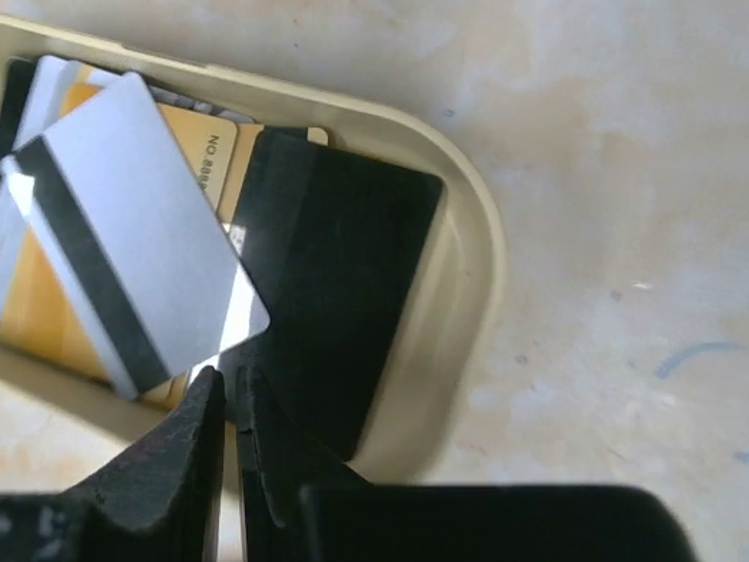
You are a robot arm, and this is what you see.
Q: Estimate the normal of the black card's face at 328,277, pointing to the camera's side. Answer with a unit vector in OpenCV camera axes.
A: (-0.01, 0.04, -1.00)
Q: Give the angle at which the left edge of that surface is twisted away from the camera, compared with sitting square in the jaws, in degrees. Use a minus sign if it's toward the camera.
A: 13
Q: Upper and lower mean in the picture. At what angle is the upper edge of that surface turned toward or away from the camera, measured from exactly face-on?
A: 2 deg toward
